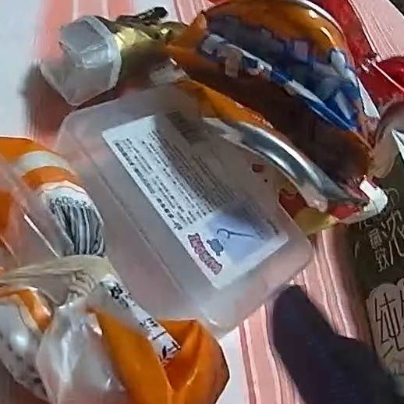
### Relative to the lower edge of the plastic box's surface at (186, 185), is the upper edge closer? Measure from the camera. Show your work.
Normal (right, down, forward): x=0.38, y=-0.50, z=-0.78
Result: no

